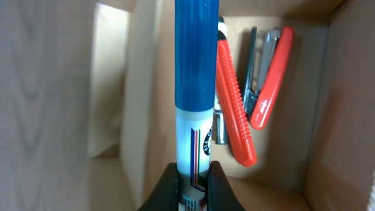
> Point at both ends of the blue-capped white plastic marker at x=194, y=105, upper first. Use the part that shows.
x=195, y=0 and x=193, y=209
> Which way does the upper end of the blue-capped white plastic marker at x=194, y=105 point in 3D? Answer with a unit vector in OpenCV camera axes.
[0.00, -0.98, -0.20]
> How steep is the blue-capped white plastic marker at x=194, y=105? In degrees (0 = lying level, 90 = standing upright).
9°
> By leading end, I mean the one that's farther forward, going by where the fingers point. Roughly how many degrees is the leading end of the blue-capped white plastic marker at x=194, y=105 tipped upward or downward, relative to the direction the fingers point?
75° up
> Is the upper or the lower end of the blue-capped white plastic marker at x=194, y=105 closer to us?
Upper
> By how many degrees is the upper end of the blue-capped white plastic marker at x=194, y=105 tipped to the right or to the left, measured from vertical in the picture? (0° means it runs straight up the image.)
1° right
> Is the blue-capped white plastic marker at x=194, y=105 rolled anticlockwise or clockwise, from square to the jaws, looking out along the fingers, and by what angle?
0°
